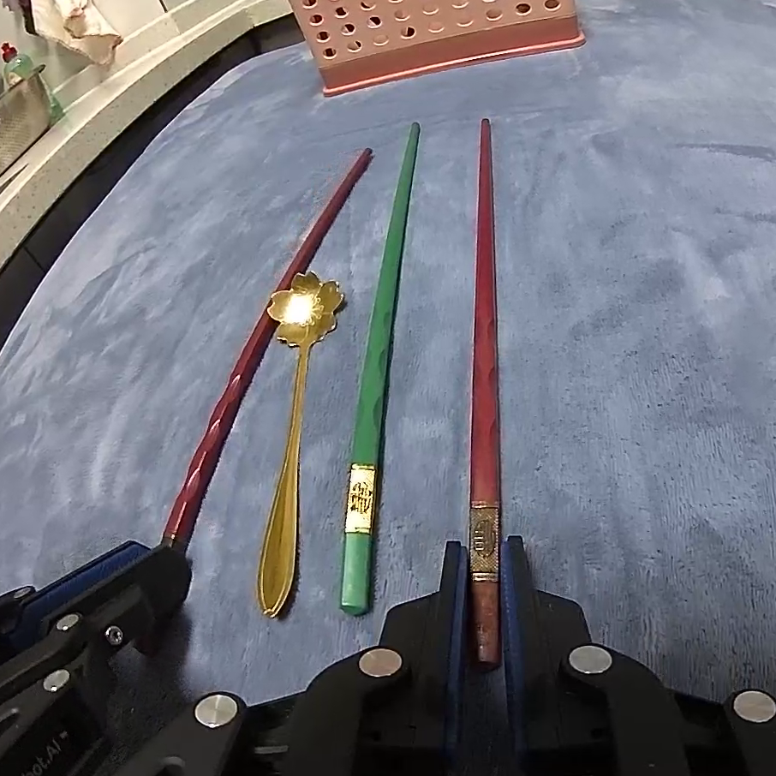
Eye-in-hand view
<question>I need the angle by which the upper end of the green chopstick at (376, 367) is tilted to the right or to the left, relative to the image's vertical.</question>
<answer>right by 7°</answer>
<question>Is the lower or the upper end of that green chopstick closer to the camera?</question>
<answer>lower</answer>
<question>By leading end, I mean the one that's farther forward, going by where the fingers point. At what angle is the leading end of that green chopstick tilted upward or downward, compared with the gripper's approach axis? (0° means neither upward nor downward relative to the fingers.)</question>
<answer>up by 43°</answer>
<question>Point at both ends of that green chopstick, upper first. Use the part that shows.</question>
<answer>(416, 123) and (353, 614)</answer>
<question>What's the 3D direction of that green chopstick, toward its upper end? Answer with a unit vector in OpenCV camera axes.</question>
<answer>(0.08, -0.80, 0.59)</answer>
